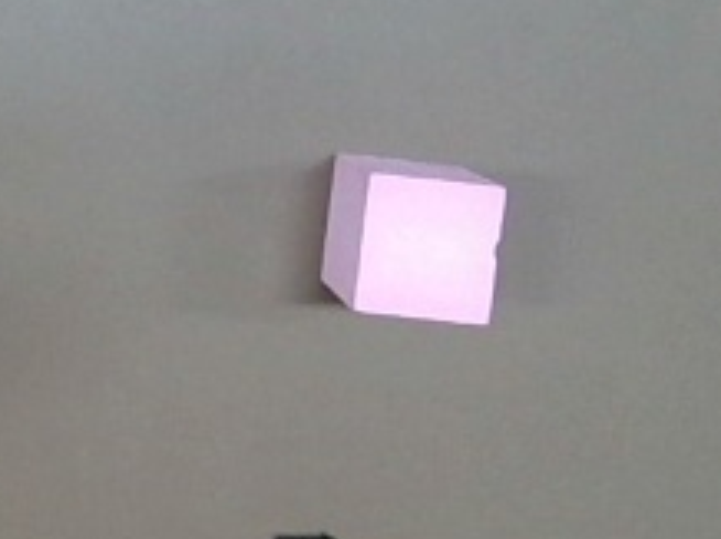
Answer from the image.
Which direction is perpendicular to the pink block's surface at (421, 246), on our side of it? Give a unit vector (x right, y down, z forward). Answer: x=0.24, y=0.21, z=-0.95
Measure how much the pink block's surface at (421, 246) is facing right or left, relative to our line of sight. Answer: Right by 17°.
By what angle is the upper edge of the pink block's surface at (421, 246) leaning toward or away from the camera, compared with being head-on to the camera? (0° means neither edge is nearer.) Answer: Toward by 12°.
